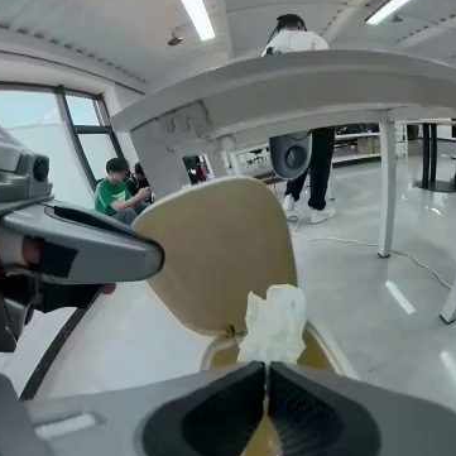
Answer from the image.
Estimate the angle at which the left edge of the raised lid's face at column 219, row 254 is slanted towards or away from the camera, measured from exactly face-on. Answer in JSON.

{"direction": "towards", "degrees": 2}

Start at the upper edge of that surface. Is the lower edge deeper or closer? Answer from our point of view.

deeper

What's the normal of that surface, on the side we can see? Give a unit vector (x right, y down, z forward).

(0.06, 0.42, -0.90)

